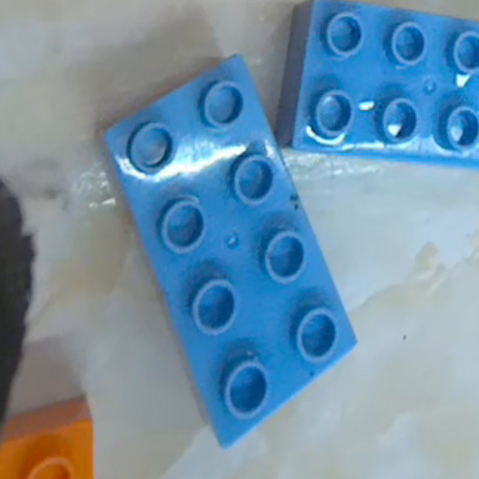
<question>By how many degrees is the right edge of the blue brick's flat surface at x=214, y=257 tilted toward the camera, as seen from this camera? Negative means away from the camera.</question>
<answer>-7</answer>
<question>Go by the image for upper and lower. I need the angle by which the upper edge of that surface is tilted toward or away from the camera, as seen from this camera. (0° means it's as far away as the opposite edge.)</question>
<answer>Toward by 6°</answer>
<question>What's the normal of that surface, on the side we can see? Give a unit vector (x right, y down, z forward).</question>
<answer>(0.14, 0.09, -0.99)</answer>
